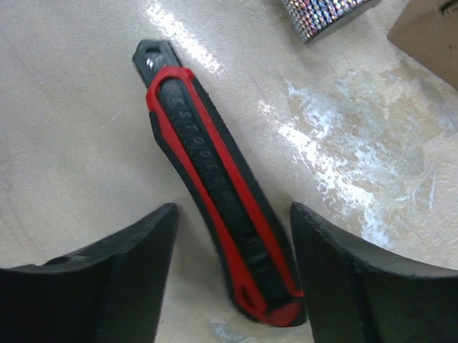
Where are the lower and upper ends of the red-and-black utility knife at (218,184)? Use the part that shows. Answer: (291,329) and (146,39)
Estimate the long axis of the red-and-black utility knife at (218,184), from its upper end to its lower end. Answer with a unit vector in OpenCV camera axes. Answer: (0.44, 0.89, 0.09)
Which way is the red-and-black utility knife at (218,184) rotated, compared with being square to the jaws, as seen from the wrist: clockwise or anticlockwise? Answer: Anticlockwise.
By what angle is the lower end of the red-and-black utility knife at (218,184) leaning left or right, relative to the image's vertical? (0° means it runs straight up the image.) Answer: Right by 27°.
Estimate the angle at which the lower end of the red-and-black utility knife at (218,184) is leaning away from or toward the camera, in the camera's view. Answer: Away by 9°.
